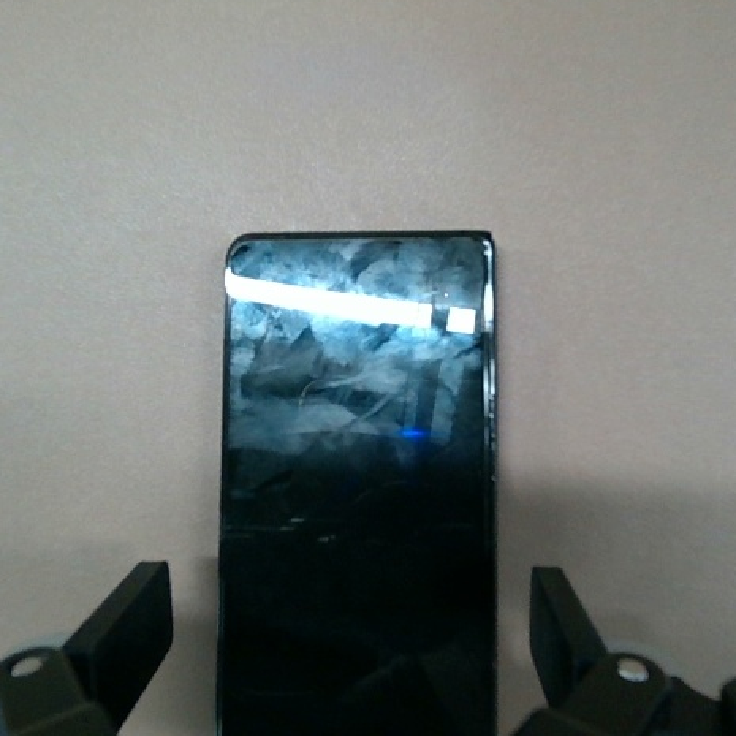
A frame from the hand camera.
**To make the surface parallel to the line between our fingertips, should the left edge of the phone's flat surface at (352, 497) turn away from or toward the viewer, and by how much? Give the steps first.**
Normal (right, down, forward): [-0.07, -0.06, -1.00]
Line between the fingertips: [1.00, -0.01, -0.04]
Result: turn it 2° toward the viewer

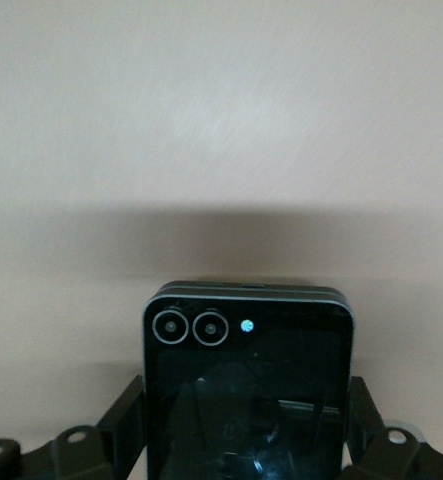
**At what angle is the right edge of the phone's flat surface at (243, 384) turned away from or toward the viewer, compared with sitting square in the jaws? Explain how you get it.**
Normal (right, down, forward): [-0.12, 0.12, -0.99]
Line between the fingertips: [0.99, -0.02, -0.14]
Result: 1° away

